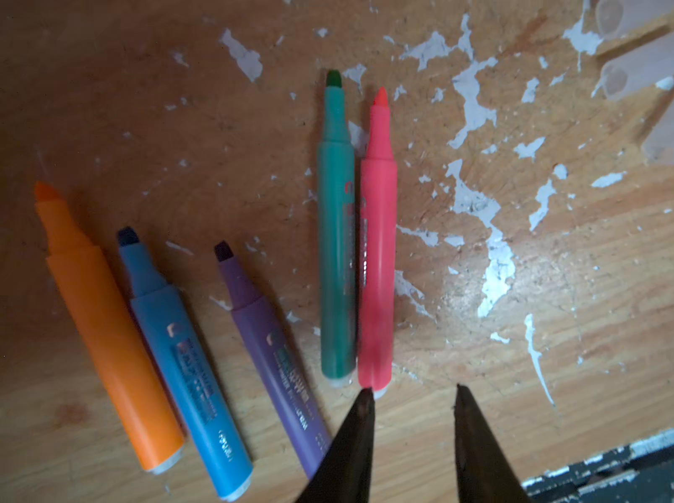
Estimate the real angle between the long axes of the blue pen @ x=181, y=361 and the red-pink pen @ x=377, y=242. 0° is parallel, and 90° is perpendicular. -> 19 degrees
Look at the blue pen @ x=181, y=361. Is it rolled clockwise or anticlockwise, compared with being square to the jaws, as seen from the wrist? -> Anticlockwise
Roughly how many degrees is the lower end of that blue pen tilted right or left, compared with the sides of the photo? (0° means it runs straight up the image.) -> Right by 23 degrees
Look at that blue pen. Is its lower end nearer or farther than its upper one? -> Farther
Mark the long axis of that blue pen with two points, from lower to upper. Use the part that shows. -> x=240, y=496 and x=123, y=228
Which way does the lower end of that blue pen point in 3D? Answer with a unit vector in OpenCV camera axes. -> x=0.32, y=0.94, z=0.11
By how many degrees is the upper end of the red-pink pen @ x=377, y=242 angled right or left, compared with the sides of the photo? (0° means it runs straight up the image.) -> Right by 1 degree
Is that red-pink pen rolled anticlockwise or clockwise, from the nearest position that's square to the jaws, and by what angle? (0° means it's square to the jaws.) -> Clockwise by 2 degrees
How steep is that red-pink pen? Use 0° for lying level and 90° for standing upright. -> 1 degree
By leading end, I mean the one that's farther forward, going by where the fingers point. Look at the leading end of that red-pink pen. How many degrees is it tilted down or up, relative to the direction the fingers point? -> Up by 72 degrees
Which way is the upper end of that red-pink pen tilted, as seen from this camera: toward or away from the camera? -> Toward the camera
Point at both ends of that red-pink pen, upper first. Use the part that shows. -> x=380, y=87 and x=374, y=398
